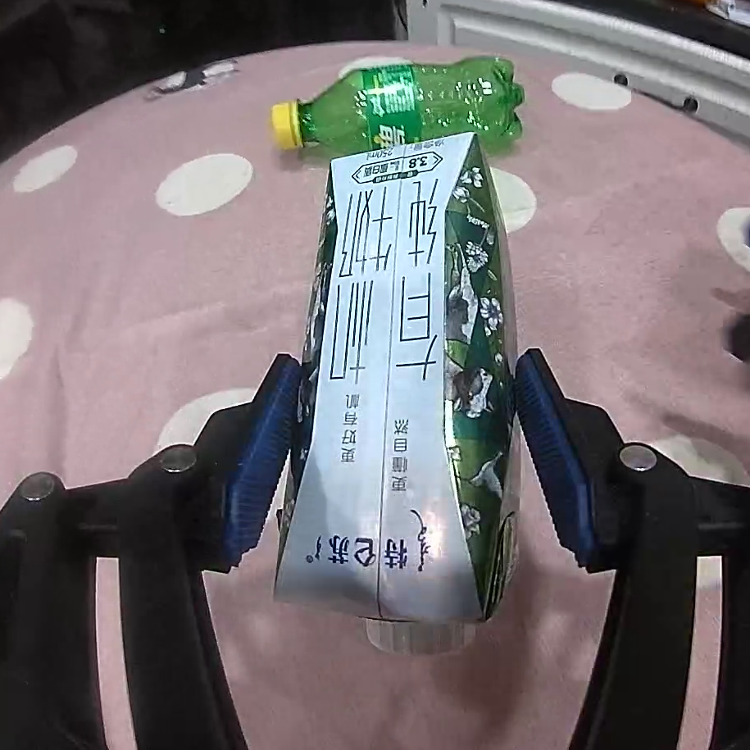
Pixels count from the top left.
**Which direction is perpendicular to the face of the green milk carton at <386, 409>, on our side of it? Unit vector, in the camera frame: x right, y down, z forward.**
(-0.35, -0.31, -0.88)

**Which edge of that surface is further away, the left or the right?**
the left edge

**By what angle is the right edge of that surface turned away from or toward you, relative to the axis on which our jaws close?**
18 degrees toward me

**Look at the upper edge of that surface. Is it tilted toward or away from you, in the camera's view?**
away from me

